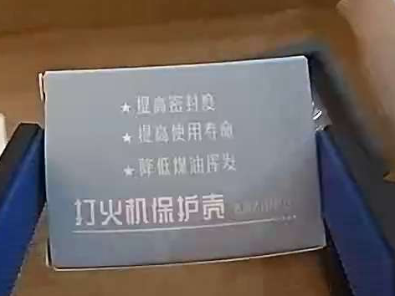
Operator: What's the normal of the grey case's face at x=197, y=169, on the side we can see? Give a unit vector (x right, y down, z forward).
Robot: (0.11, -0.10, -0.99)
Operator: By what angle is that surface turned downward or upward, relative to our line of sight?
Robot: Up by 3 degrees
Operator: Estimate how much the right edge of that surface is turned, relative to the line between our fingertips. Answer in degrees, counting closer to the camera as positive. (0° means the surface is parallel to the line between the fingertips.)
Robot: -4
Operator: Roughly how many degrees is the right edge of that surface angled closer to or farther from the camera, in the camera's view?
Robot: Farther by 6 degrees
